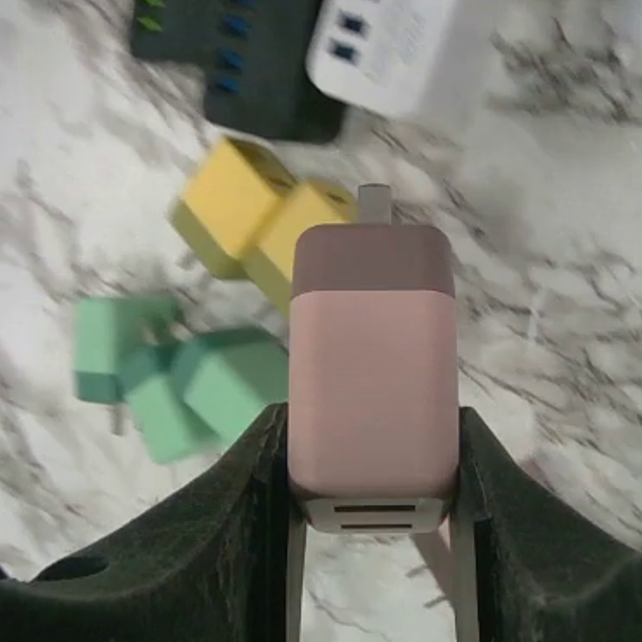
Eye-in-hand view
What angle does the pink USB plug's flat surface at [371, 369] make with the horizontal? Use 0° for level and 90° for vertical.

22°

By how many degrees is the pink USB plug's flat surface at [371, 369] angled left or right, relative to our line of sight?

left by 12°

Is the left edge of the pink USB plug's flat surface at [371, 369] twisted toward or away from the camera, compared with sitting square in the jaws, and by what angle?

away by 9°

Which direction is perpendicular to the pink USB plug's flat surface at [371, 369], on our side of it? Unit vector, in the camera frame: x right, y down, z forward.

x=-0.27, y=-0.03, z=-0.96

